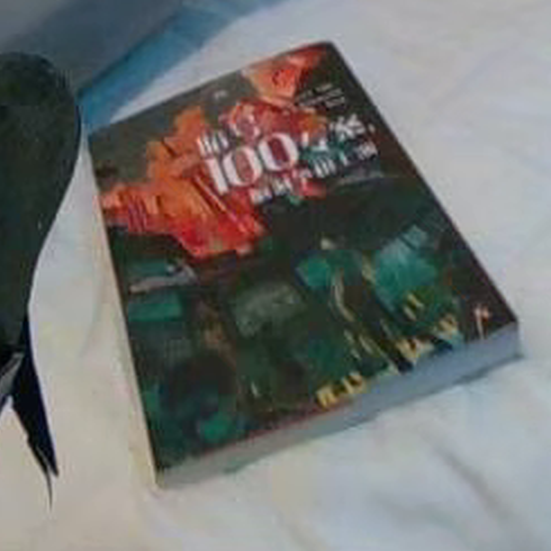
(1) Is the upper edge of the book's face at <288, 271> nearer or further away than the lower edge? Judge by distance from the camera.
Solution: further away
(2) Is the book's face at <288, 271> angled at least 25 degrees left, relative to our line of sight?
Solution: no
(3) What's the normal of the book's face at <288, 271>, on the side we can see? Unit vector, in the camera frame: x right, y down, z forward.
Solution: x=-0.24, y=-0.61, z=-0.76
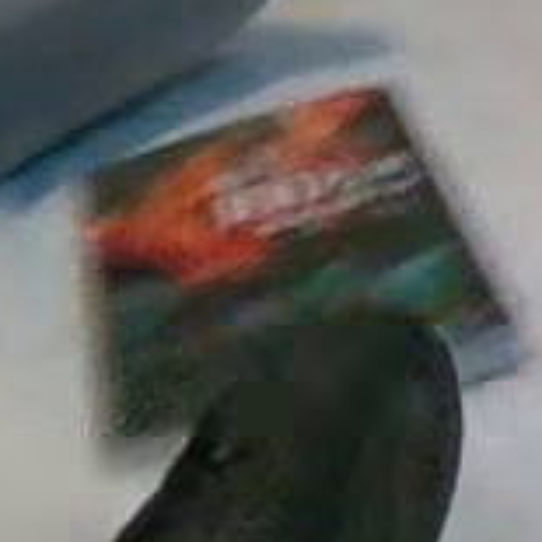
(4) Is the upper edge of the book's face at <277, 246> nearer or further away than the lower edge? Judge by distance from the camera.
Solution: further away
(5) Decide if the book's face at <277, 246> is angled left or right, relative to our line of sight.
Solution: left
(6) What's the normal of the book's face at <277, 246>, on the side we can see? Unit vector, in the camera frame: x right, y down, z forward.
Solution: x=-0.27, y=-0.80, z=-0.54
